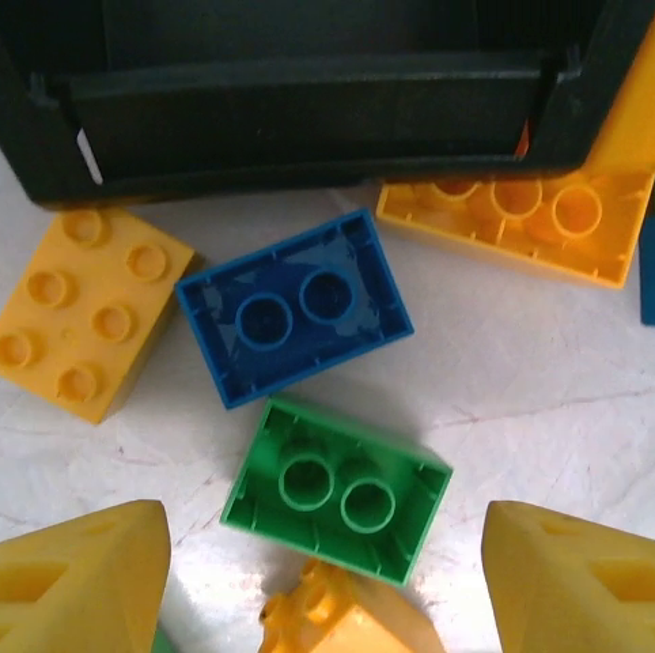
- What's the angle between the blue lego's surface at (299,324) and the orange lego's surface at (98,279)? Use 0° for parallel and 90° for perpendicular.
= 4°
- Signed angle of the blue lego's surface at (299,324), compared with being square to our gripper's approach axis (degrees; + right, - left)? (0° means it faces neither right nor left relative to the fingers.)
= 5
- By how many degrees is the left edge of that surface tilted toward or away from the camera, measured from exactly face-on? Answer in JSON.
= {"direction": "toward", "degrees": 2}
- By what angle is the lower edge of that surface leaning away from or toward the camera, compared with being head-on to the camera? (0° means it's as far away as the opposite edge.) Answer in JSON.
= {"direction": "toward", "degrees": 2}
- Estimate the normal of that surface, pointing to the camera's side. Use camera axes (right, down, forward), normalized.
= [0.08, -0.02, -1.00]
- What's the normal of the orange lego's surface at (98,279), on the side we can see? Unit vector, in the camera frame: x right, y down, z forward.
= [0.09, 0.05, -1.00]
